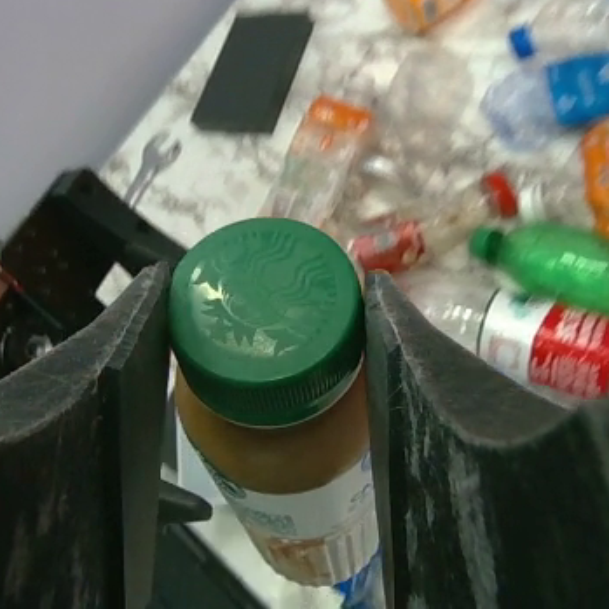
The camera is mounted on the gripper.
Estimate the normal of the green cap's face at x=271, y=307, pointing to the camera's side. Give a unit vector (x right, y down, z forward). [-0.10, -0.51, -0.85]
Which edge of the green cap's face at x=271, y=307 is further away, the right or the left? The left edge.
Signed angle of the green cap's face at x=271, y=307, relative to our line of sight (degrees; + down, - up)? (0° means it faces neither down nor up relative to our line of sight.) -31
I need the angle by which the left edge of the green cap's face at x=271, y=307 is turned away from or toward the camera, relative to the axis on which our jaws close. Away from the camera by 5 degrees.
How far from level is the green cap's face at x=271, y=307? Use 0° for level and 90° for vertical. 21 degrees.
